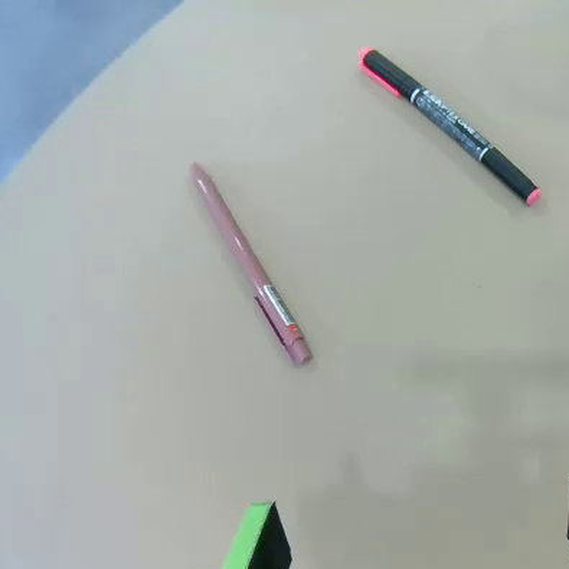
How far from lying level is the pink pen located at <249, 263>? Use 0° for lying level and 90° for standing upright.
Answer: 2 deg
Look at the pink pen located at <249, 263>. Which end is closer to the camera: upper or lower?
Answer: the lower end
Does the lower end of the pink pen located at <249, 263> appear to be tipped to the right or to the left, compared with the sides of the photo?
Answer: to the right
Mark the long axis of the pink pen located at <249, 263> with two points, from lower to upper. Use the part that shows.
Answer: <306, 362> and <194, 163>
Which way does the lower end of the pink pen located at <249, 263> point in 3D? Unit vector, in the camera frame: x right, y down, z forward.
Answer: x=0.47, y=0.77, z=-0.44
